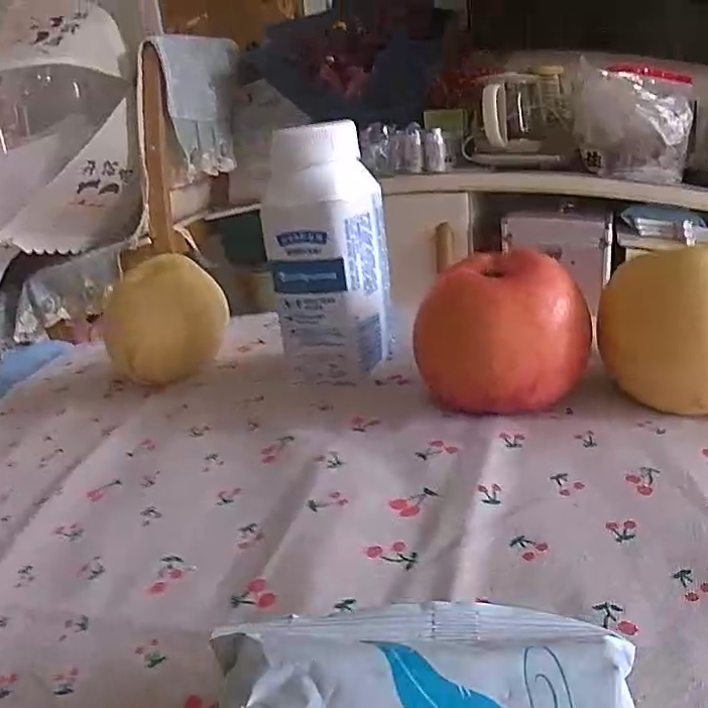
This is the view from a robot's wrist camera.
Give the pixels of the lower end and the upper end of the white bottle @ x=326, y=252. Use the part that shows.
x=346, y=383 and x=309, y=124
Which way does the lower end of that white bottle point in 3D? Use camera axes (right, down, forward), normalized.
(0.14, 0.94, 0.30)
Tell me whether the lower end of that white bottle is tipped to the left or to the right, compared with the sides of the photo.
to the right
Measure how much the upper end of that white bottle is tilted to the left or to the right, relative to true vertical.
to the right by 1°
